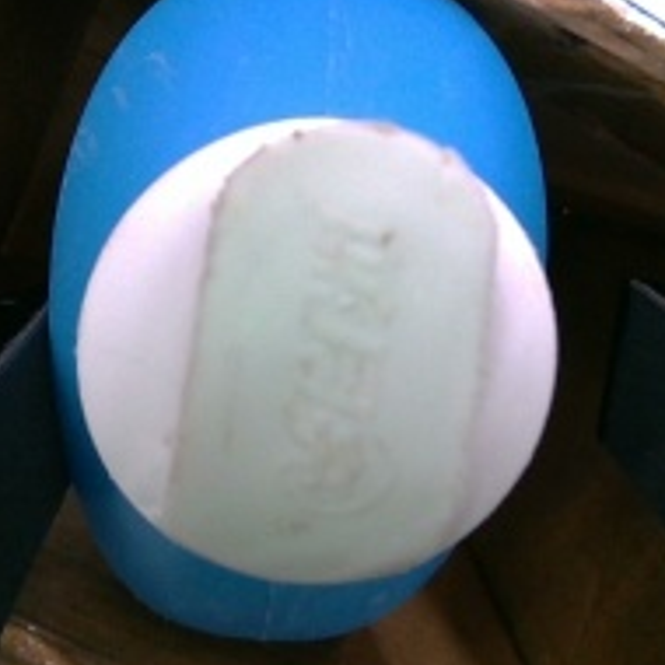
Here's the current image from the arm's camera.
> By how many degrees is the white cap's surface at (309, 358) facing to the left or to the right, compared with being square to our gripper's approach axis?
To the left by 1 deg.
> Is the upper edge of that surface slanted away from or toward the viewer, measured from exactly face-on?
Toward the viewer.
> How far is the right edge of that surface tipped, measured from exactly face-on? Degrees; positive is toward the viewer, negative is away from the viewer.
-1
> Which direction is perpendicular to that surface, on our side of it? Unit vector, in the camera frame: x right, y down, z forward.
(0.05, 0.26, -0.96)
